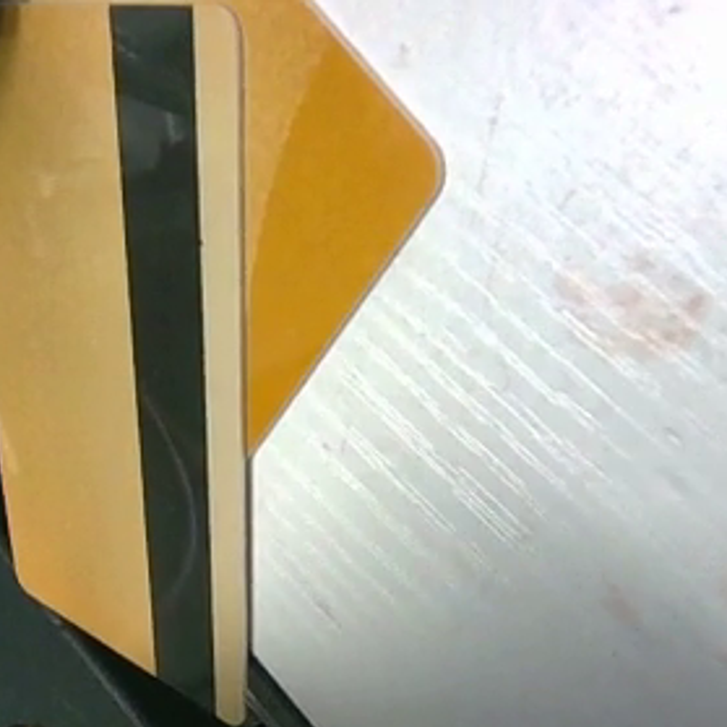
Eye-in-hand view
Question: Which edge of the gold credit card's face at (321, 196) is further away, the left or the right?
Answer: the left edge

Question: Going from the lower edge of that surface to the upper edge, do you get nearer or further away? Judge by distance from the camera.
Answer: nearer

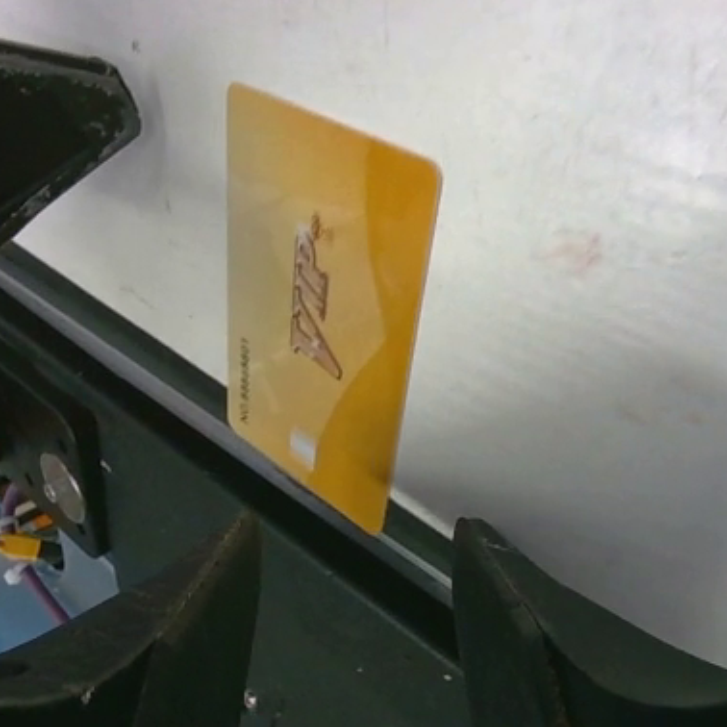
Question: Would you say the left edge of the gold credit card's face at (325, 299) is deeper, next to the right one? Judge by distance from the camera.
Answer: yes

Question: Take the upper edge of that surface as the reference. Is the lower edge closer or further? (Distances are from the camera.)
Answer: further

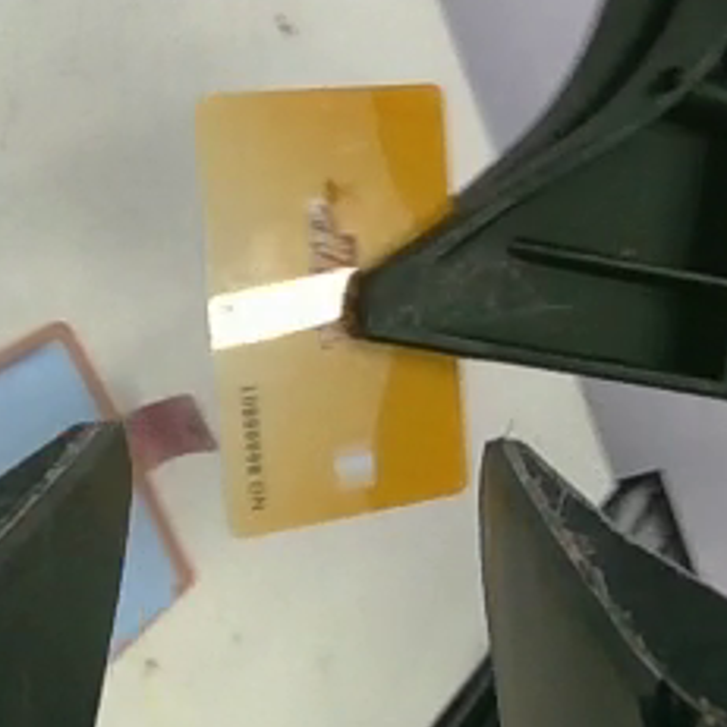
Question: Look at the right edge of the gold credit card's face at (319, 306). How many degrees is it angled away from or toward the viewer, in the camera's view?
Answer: 24° away from the viewer

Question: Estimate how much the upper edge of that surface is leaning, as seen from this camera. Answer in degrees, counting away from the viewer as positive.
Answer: -4

